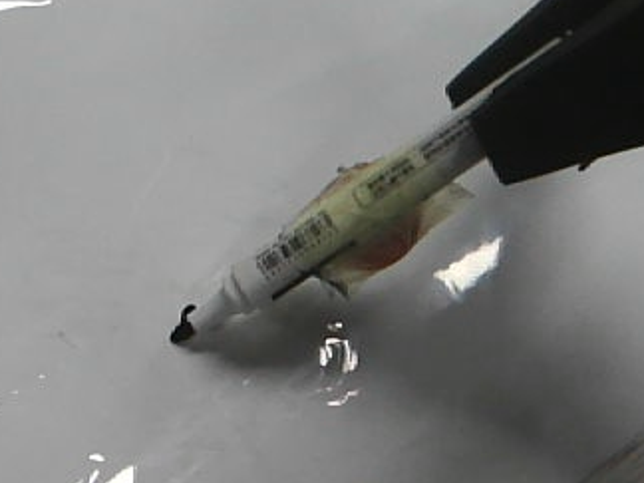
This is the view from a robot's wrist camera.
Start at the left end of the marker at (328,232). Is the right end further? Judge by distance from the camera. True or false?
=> false
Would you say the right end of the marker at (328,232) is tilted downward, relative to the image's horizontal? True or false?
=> false
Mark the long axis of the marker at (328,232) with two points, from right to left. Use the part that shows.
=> (493,117) and (171,340)
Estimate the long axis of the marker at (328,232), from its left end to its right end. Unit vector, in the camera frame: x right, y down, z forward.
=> [0.79, -0.54, -0.29]
